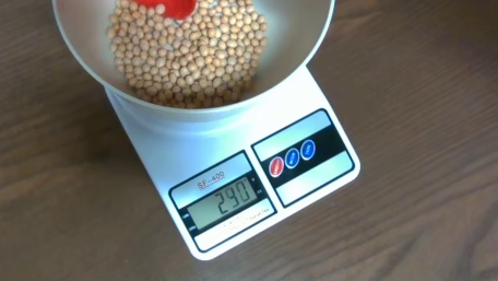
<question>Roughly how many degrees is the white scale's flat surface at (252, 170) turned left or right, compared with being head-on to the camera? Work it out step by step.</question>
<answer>Normal (right, down, forward): x=0.20, y=-0.21, z=-0.96
Result: 12 deg right.</answer>
